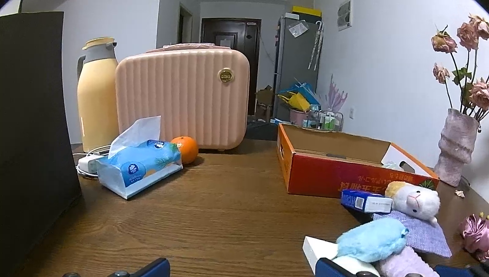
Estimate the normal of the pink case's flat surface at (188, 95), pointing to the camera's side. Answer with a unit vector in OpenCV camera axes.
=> (0.02, 0.28, -0.96)
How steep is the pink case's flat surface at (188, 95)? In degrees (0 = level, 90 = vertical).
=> 90 degrees
